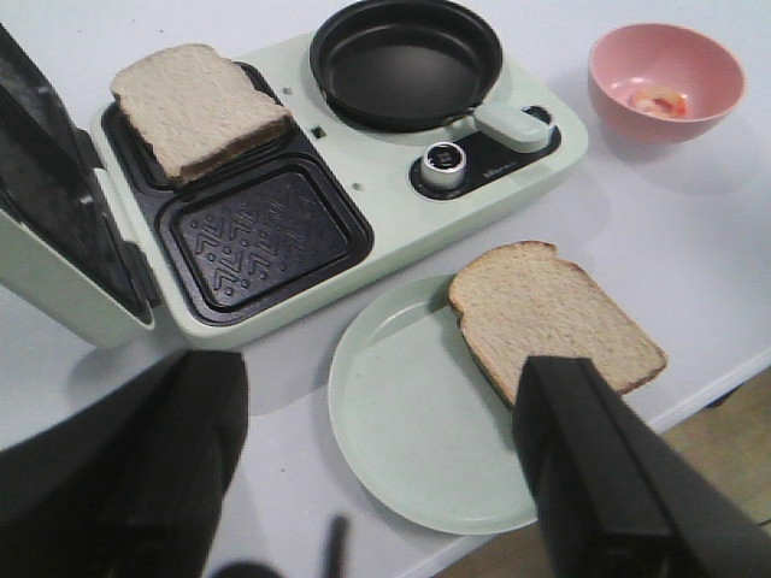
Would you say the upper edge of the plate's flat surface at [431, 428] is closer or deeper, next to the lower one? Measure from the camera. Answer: Deeper
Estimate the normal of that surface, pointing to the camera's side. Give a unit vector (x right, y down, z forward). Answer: [0.03, -0.53, -0.85]
